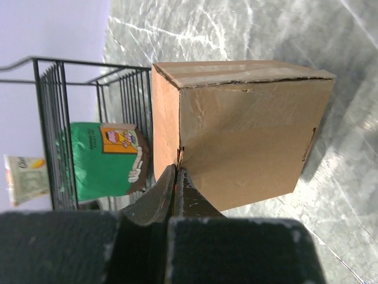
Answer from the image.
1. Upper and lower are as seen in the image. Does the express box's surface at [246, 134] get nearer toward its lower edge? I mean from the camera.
no
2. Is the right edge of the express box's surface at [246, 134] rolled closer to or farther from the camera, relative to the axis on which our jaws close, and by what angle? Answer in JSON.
{"direction": "farther", "degrees": 22}
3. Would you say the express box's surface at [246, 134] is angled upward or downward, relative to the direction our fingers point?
up
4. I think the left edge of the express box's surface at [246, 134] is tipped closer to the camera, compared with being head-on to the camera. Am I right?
yes
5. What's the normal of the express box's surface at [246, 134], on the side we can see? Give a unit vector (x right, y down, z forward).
(0.36, 0.49, -0.79)
